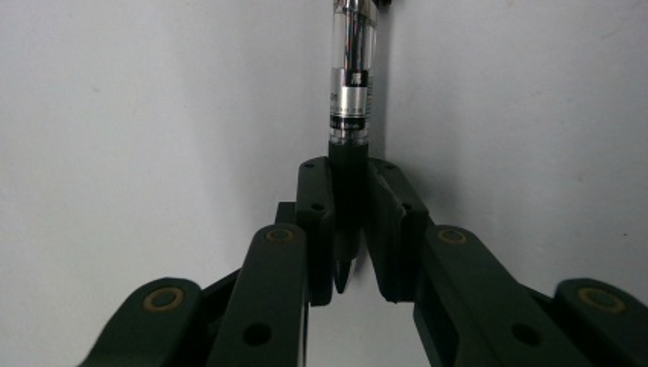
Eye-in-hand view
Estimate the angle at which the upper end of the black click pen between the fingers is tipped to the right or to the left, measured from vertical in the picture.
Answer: 2° to the right
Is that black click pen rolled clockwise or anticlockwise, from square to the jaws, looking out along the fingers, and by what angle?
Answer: 0°
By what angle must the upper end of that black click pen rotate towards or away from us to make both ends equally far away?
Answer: Turn it 19° away from us
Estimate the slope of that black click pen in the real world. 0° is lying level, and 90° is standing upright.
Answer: 0°
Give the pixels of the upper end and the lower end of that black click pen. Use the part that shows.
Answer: <354, 0> and <345, 293>
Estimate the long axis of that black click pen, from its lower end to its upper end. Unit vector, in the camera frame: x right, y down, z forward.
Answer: x=0.00, y=-0.93, z=-0.37
